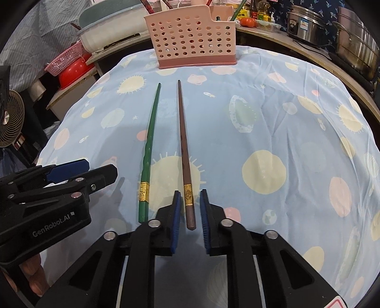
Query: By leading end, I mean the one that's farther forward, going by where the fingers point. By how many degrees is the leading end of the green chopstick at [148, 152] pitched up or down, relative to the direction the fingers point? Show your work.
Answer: Ends: upper [160, 83]; lower [143, 223]
Axis, lower to upper (right, down, forward): (-0.07, -0.80, 0.60)
Fingers: (0.01, -0.22, 0.98)
Result: 41 deg up.
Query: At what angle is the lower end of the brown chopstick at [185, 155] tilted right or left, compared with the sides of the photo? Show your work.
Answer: Ends: lower [192, 230]; upper [179, 80]
Result: 5 deg right.
